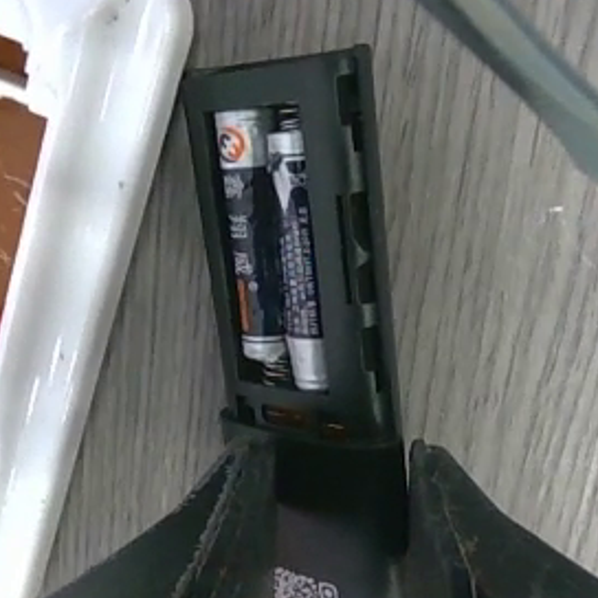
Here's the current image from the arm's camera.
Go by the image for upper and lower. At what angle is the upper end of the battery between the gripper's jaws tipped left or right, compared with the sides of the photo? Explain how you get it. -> Ends: upper <284, 108>; lower <309, 391>
Result: 5 degrees left
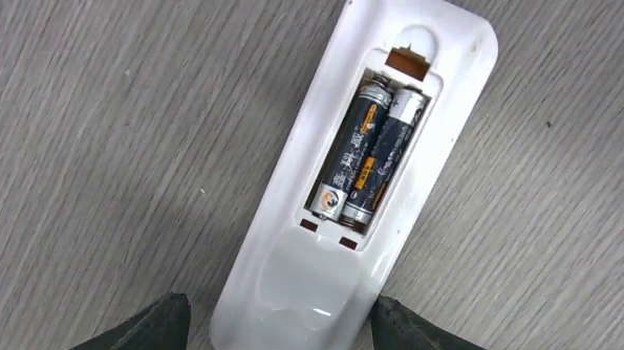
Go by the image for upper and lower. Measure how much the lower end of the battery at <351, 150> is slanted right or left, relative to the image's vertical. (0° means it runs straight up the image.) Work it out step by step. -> Ends: lower <320, 217>; upper <384, 77>
Result: 25 degrees left
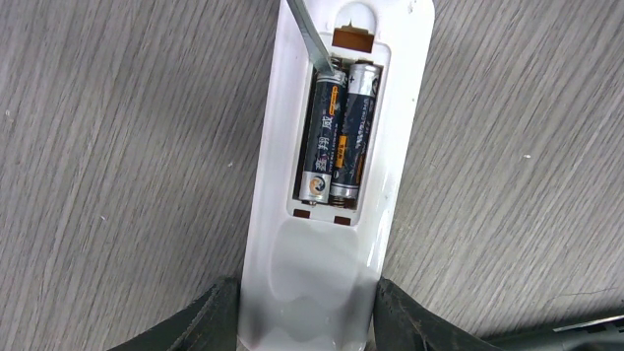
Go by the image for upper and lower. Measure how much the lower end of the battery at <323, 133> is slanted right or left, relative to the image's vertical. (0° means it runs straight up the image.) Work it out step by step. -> Ends: lower <313, 202>; upper <335, 58>
Result: 9 degrees left
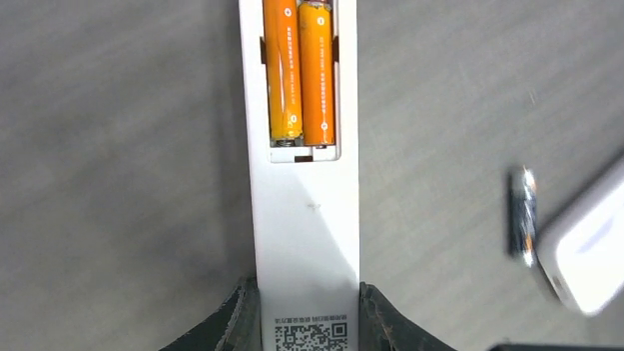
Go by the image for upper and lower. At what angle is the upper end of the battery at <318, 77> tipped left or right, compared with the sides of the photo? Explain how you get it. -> Ends: upper <316, 0>; lower <319, 145>
Result: 1 degree left
